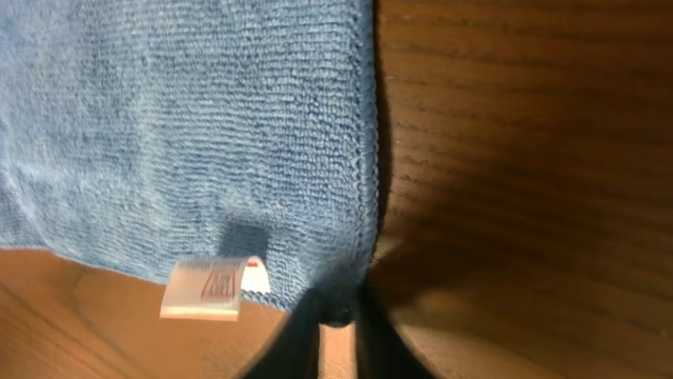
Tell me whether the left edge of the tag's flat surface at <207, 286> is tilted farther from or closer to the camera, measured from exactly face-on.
farther
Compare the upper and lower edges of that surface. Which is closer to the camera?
lower
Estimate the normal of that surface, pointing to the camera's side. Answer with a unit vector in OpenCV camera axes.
x=-0.18, y=-0.49, z=-0.85
